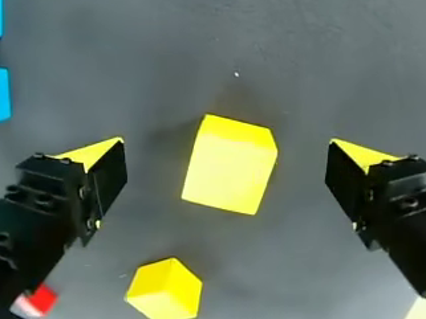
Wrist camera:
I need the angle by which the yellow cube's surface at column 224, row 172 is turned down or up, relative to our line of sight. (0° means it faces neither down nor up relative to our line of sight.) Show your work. Normal (right, down, forward): [-0.05, 0.39, -0.92]
Result: Down by 26 deg
